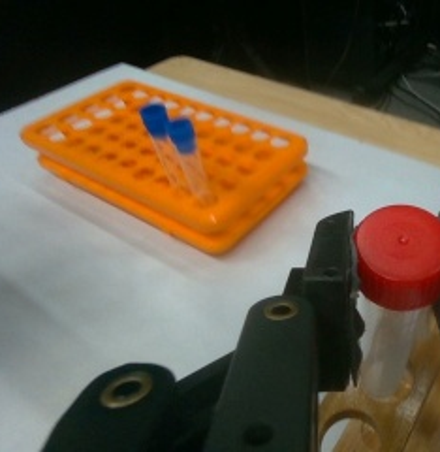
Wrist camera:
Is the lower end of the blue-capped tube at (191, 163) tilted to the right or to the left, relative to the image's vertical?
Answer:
right
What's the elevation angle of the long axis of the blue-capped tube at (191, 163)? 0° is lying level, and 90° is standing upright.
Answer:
86°
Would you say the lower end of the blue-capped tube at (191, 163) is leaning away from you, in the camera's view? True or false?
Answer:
true
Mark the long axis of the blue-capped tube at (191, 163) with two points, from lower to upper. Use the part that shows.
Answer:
(204, 204) and (177, 120)
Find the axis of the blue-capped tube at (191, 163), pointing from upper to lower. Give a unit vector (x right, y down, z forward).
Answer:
[0.19, 0.67, 0.72]
